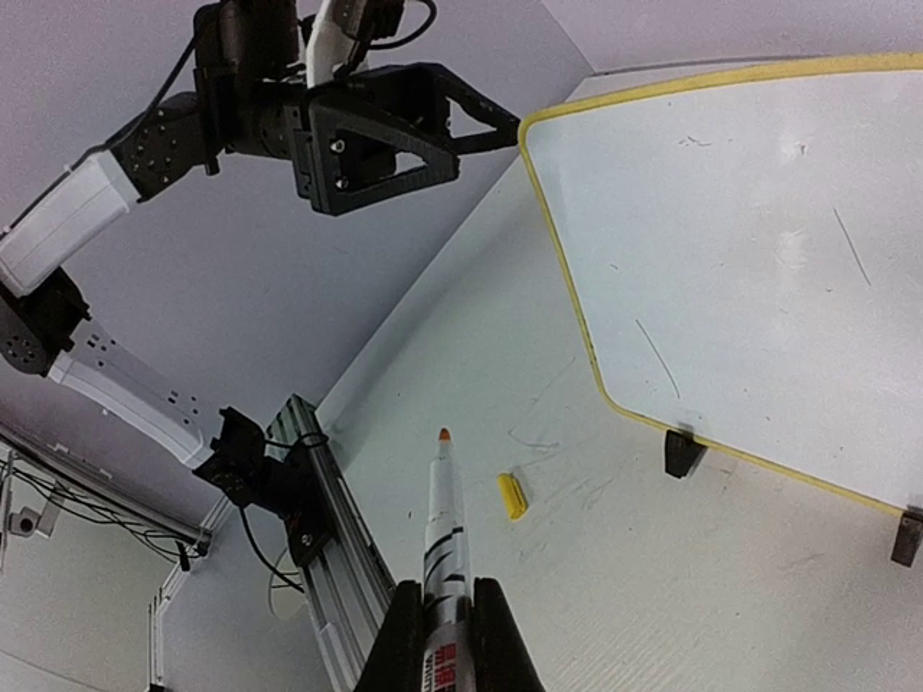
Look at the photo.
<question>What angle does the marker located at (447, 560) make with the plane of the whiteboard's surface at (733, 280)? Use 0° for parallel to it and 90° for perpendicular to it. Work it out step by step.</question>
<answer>Ends: upper (445, 428); lower (449, 691)
Axis, lower to upper (right, down, forward): (-0.04, -0.48, 0.88)
Other normal: (-0.75, 0.54, -0.37)
Result: 34°.</answer>
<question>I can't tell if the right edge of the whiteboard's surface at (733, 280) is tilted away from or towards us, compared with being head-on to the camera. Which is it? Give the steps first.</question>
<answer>Normal (right, down, forward): (-0.75, 0.54, -0.37)
Result: Towards us.</answer>
